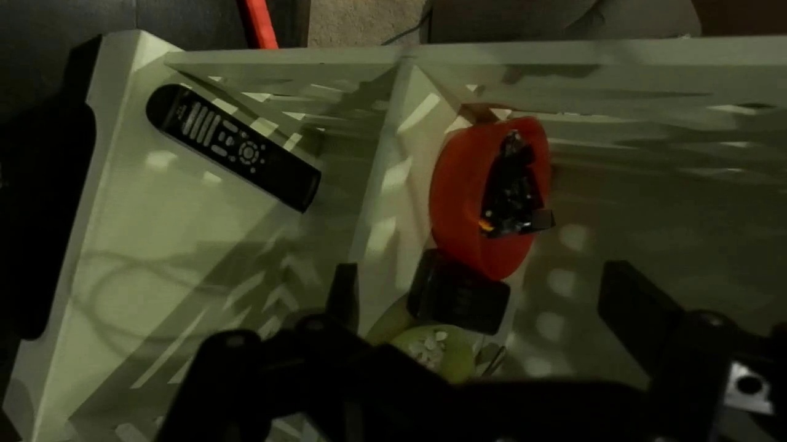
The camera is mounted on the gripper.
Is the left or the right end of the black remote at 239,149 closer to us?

left

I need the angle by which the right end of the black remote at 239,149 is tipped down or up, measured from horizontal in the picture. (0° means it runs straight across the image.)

down by 31°

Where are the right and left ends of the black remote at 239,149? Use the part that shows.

315,195 and 151,96

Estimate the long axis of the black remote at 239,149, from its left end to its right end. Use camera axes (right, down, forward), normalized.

x=0.47, y=0.33, z=0.82

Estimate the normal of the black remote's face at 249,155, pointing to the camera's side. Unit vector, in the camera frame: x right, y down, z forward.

x=0.80, y=0.24, z=-0.55

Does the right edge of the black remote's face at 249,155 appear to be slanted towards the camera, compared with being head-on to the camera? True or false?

false

